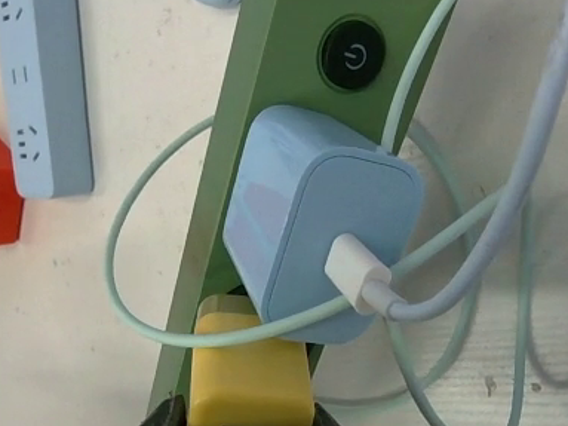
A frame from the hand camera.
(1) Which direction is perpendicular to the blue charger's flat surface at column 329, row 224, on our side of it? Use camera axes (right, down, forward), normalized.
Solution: (0.10, 0.29, -0.95)
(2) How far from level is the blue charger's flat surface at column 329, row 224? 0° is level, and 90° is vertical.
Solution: 46°
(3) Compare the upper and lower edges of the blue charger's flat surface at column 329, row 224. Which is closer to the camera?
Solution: upper
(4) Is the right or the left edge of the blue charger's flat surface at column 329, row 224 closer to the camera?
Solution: left
